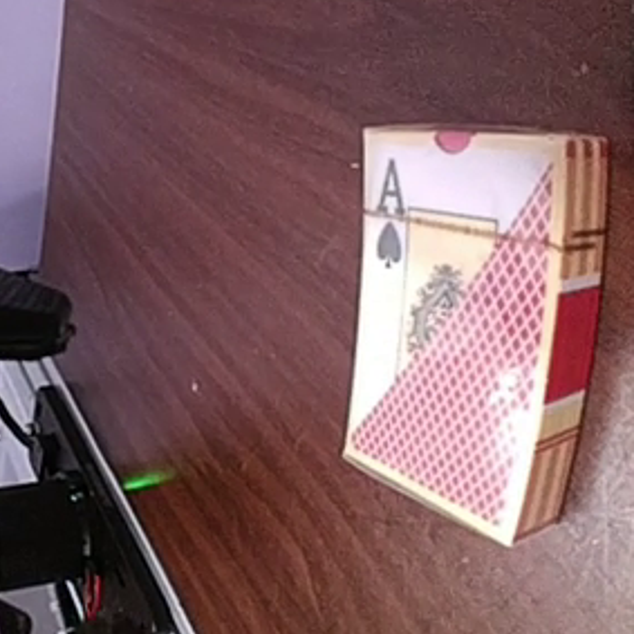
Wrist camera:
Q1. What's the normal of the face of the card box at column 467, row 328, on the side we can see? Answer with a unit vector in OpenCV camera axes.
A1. (-0.76, 0.11, -0.64)

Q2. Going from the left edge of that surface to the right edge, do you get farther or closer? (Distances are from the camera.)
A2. closer

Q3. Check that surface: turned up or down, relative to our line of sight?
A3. down

